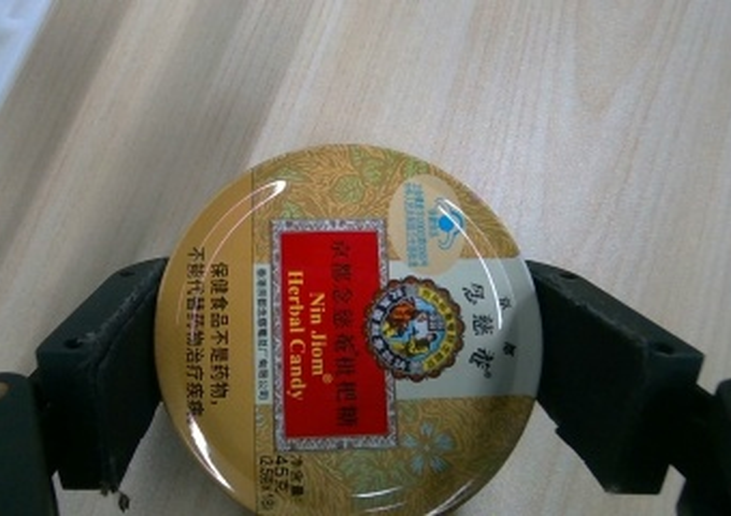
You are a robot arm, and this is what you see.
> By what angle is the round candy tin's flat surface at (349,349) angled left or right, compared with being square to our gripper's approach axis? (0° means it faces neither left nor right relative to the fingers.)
0°
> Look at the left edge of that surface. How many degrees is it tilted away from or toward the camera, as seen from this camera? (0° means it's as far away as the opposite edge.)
Toward by 7°
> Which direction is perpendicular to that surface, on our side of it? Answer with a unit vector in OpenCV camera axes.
x=0.15, y=-0.15, z=-0.98
